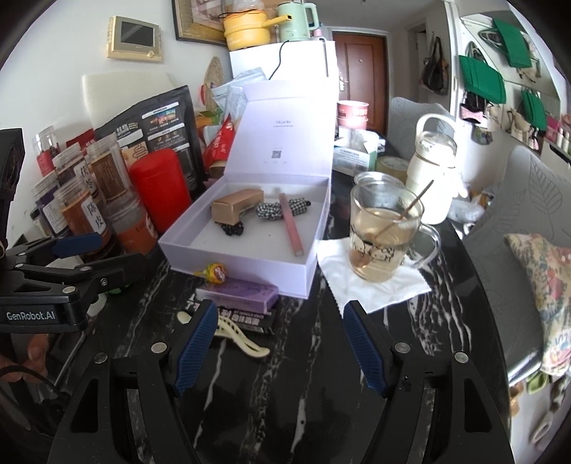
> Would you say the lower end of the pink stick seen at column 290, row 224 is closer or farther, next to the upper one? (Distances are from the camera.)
Closer
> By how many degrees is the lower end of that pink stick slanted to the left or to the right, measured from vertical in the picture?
17 degrees right
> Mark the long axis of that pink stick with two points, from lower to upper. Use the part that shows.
column 300, row 256 and column 281, row 193
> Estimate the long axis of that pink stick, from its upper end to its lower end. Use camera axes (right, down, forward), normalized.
(0.19, 0.73, -0.65)
